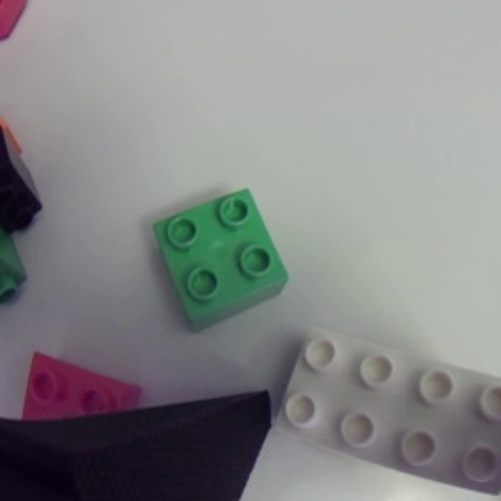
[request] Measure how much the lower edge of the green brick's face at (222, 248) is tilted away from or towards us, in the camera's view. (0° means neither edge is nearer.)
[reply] towards us by 20°
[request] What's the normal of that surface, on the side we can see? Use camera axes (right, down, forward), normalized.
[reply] (0.07, -0.34, -0.94)
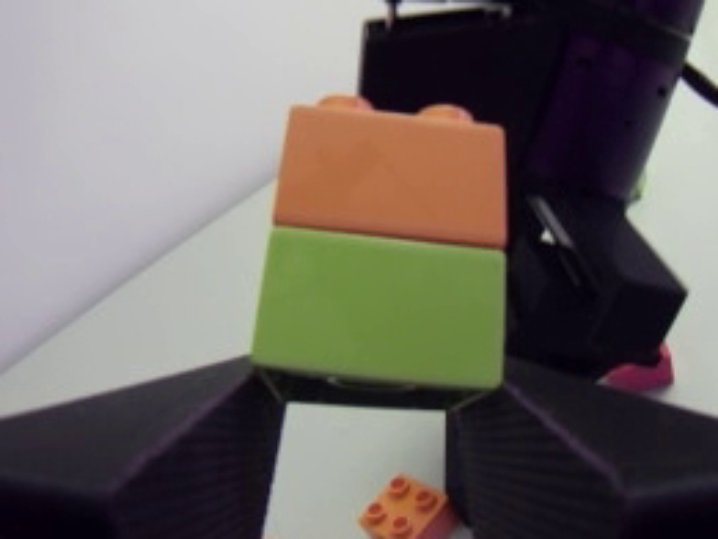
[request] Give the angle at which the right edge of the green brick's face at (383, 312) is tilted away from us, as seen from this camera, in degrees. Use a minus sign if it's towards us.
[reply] 3
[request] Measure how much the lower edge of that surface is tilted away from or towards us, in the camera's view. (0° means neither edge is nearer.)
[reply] towards us by 10°
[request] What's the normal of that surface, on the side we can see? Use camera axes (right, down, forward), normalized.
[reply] (0.01, -0.23, -0.97)
